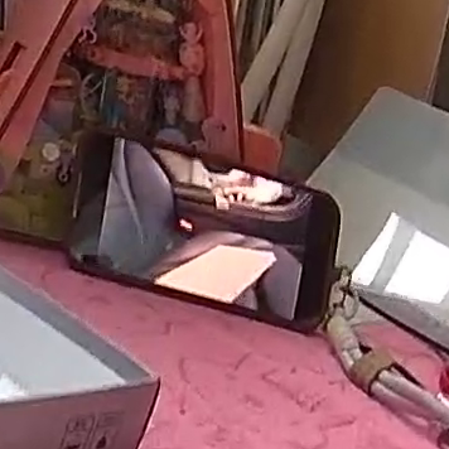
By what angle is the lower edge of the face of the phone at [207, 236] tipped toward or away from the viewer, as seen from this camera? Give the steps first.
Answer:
Normal (right, down, forward): (0.34, -0.09, -0.94)
Result: 5° toward
